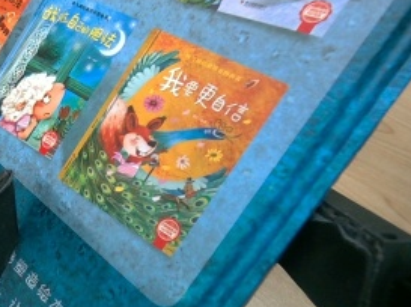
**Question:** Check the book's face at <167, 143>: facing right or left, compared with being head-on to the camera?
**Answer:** left

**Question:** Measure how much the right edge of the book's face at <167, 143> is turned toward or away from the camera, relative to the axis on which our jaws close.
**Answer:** 25 degrees toward

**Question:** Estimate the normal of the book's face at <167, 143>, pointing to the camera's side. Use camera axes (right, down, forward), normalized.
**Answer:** x=-0.16, y=-0.19, z=-0.97

